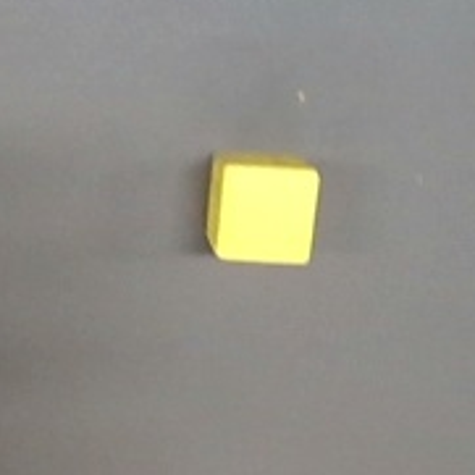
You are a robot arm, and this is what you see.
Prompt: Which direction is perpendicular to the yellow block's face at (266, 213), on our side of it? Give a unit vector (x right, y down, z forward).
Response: [-0.02, 0.16, -0.99]

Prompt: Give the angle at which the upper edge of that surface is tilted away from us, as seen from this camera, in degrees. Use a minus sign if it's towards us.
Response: -8

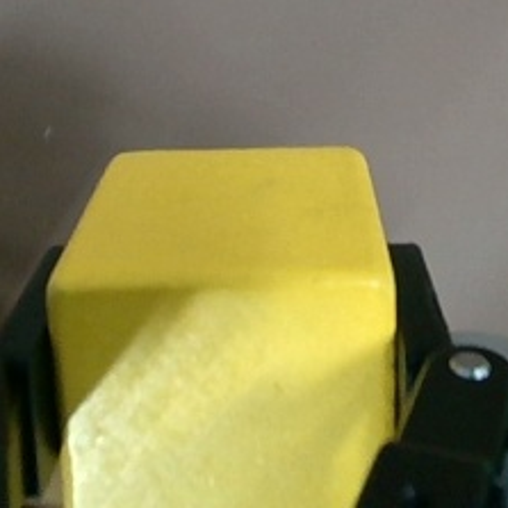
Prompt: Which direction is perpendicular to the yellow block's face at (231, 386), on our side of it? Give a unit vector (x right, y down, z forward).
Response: [-0.03, 0.45, -0.89]

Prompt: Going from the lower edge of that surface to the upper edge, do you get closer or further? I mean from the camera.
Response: closer

